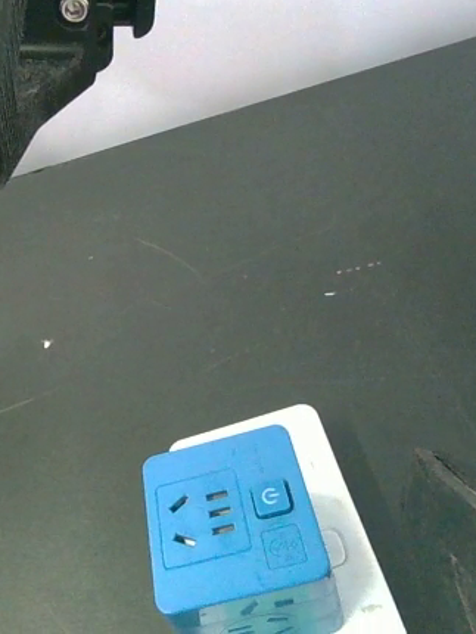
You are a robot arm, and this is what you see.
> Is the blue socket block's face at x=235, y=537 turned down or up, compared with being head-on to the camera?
up
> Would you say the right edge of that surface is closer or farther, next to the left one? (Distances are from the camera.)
closer
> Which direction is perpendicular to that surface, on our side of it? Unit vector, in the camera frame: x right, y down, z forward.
[-0.19, -0.65, -0.74]
